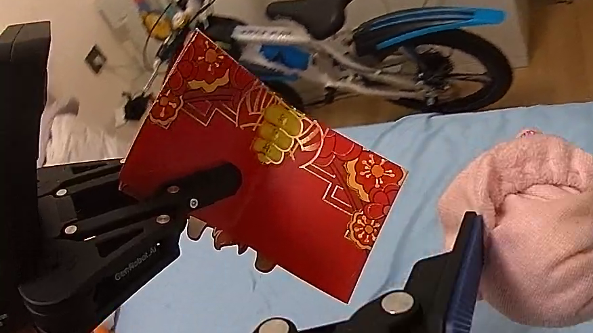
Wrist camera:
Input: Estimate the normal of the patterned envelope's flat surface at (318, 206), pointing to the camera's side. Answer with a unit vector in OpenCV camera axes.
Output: x=-0.25, y=-0.18, z=-0.95
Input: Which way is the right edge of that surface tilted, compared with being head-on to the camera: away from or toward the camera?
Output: toward
